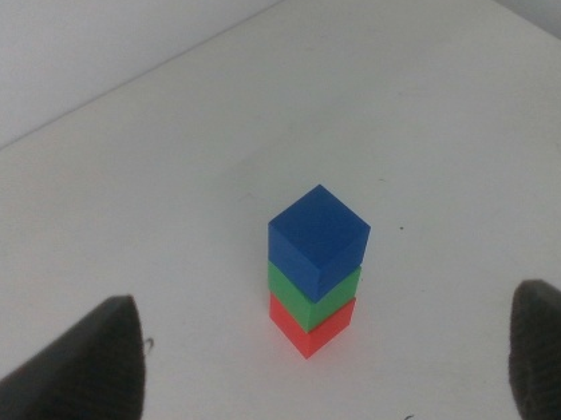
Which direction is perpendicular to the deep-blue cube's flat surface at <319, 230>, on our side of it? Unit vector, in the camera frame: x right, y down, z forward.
x=-0.03, y=-0.48, z=-0.88
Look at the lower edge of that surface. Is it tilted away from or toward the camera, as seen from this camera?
Toward
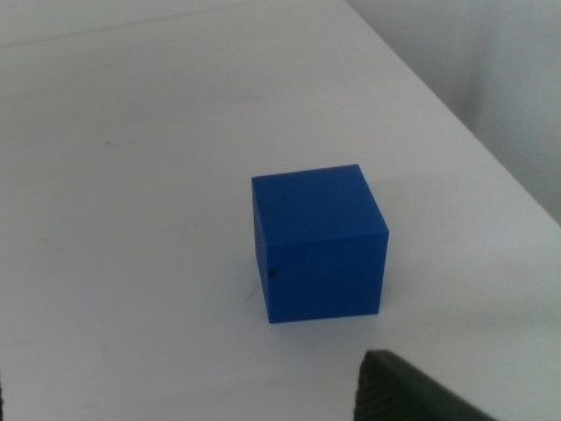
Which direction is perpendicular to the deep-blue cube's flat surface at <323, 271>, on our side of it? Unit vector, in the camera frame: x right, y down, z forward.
x=0.14, y=0.62, z=-0.77
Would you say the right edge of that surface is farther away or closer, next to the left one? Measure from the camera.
Farther away
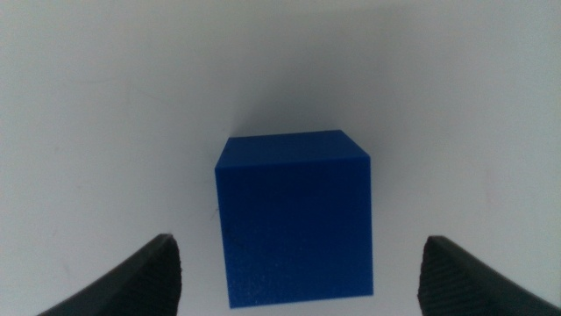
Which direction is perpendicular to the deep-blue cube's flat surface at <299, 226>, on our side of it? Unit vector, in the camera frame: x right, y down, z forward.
x=-0.01, y=0.25, z=-0.97
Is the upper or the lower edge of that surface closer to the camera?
Upper
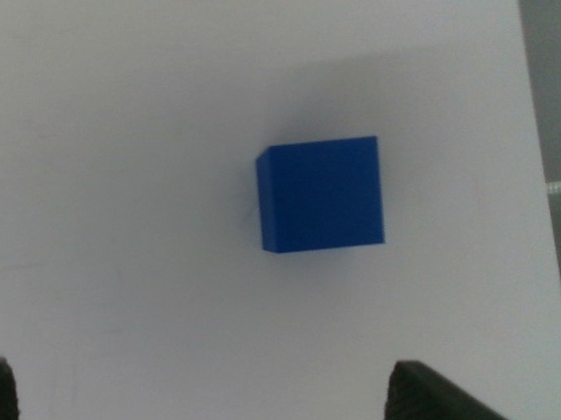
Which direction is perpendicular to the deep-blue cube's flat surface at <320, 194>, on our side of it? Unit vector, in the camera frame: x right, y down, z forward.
x=0.12, y=0.00, z=-0.99
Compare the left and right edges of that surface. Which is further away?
Right
